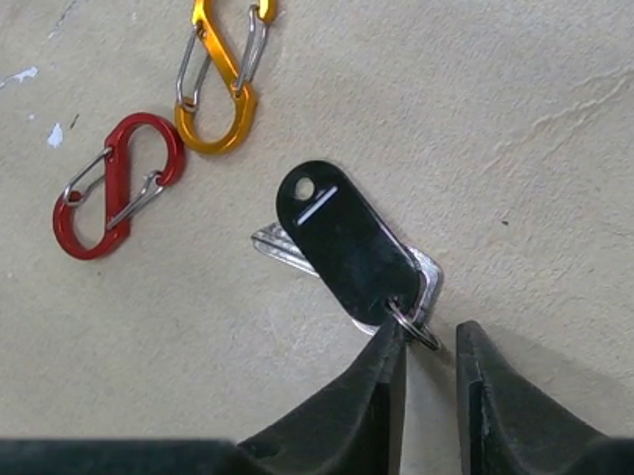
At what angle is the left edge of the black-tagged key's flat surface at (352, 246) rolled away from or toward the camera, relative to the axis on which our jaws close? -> 14 deg away from the camera.
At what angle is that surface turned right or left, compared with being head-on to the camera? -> 22 deg left.
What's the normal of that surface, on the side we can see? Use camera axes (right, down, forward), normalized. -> x=-0.43, y=-0.02, z=-0.90
